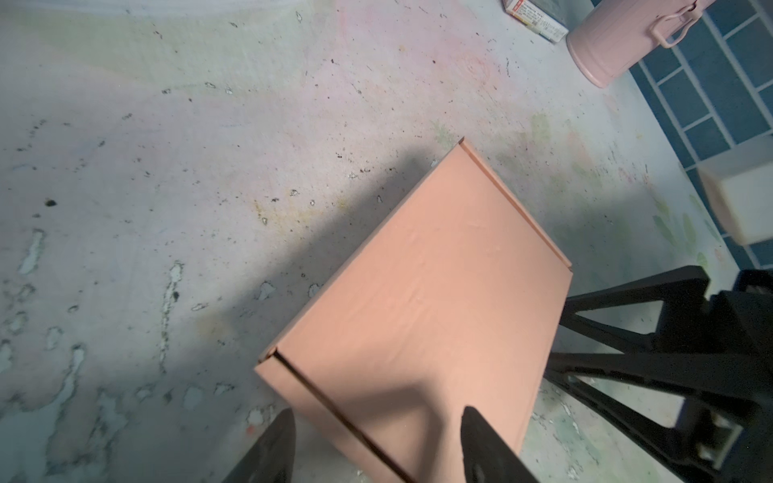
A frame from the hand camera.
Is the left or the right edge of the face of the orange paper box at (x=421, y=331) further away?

Right.

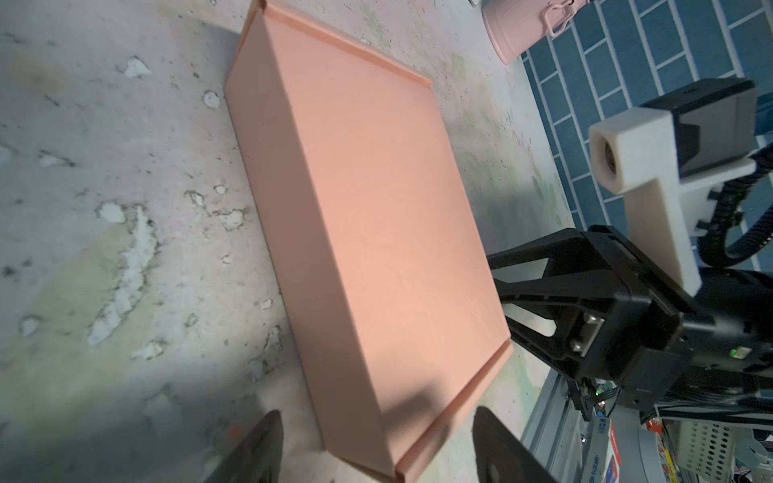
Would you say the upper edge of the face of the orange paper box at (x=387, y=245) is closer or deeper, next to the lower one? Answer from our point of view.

Deeper.

